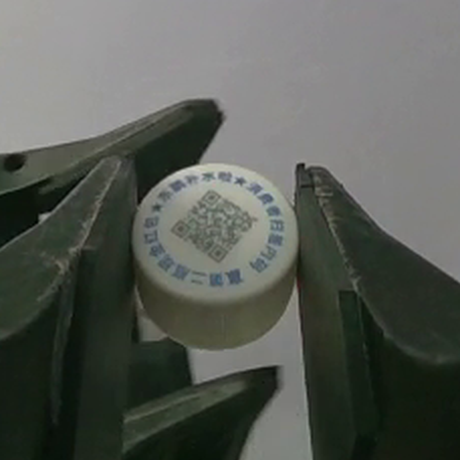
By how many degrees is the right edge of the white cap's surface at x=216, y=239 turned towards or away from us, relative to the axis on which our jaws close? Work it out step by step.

Normal (right, down, forward): [0.03, -0.58, -0.81]
Line between the fingertips: [1.00, 0.01, 0.00]
Result: Away from us by 2 degrees

